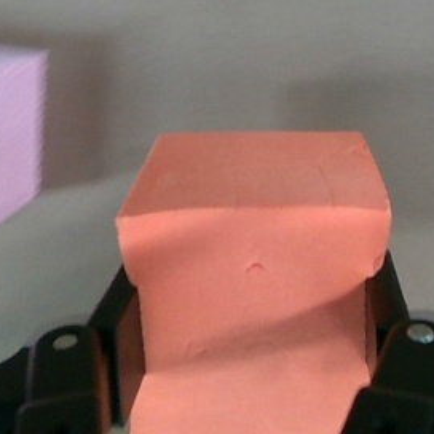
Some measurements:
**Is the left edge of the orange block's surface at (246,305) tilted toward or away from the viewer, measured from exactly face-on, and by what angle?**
away by 2 degrees

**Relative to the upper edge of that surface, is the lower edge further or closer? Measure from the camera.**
further

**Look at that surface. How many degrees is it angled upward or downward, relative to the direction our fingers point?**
down by 3 degrees

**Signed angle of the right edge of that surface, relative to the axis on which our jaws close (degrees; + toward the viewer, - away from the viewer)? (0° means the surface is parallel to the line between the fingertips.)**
-2

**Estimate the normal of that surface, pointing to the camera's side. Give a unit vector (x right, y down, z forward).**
[-0.07, 0.41, -0.91]

